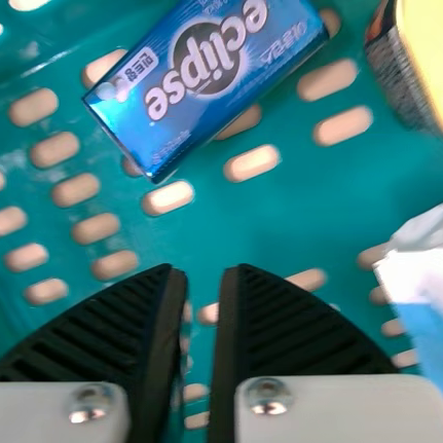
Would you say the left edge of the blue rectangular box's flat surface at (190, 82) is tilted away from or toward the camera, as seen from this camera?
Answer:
away
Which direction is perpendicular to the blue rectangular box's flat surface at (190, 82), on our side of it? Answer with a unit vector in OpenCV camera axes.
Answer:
(-0.08, 0.24, -0.97)
